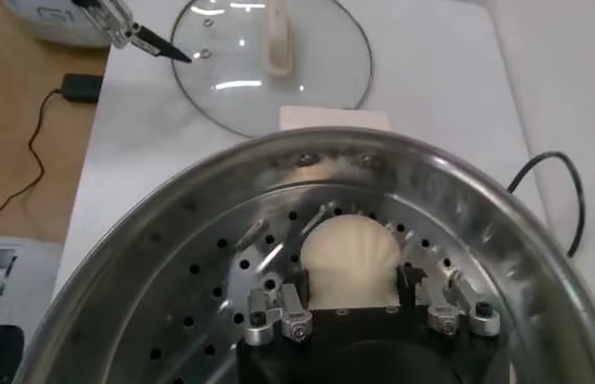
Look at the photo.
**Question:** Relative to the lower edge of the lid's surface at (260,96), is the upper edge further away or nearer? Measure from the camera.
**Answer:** further away

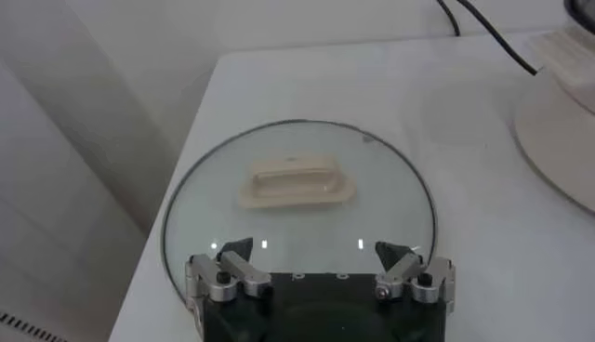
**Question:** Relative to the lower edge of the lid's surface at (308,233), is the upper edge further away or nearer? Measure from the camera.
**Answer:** further away

